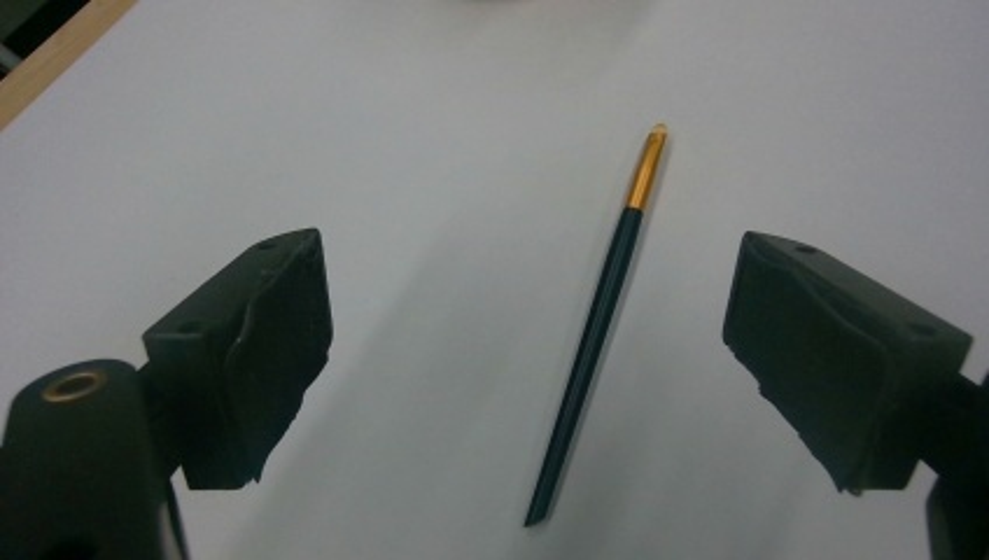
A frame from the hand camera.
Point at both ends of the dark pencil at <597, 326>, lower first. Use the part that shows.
<533, 529> and <659, 126>
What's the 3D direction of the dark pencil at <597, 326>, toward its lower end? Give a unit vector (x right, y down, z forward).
[-0.35, 0.88, -0.32]
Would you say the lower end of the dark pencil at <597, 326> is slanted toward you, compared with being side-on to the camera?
yep
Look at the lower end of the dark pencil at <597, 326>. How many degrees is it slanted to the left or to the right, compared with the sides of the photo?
left by 17°
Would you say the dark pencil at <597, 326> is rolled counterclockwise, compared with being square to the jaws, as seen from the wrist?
nope
